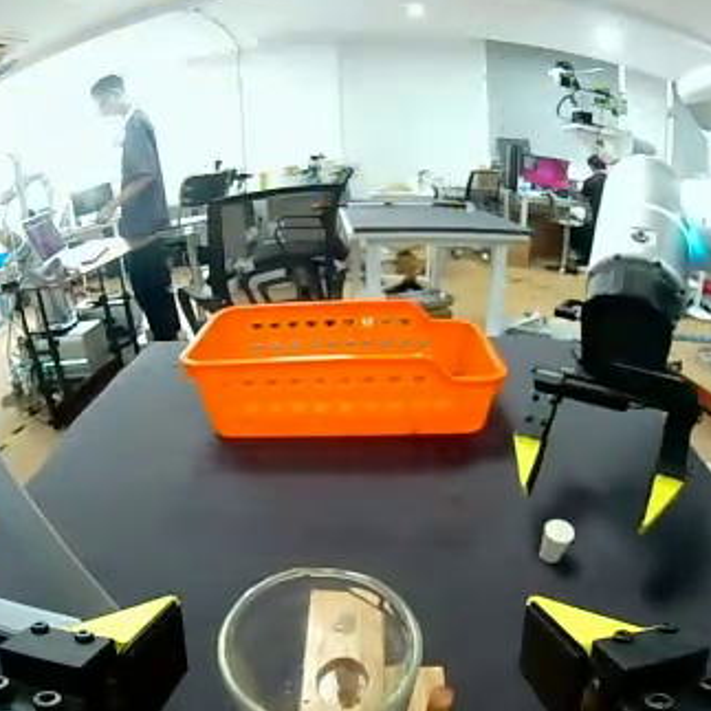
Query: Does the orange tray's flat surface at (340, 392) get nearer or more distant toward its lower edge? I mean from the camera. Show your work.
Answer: Normal (right, down, forward): (-0.01, 0.56, -0.83)
Result: More distant
